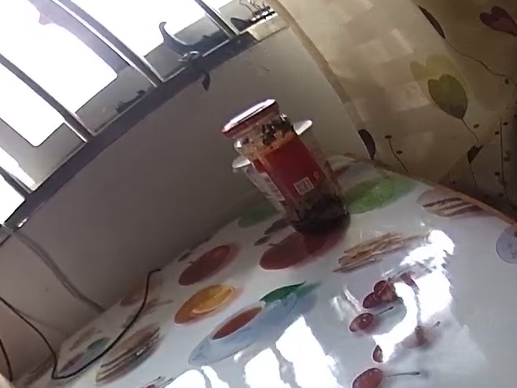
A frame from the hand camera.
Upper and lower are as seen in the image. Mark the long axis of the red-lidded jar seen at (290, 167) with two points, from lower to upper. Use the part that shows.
(331, 229) and (244, 110)
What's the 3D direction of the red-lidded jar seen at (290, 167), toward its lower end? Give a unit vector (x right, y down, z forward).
x=0.56, y=0.80, z=0.22
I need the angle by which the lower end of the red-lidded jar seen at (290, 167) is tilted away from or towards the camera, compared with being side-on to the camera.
13° away.
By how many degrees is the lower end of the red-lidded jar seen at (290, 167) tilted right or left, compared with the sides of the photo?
36° right.
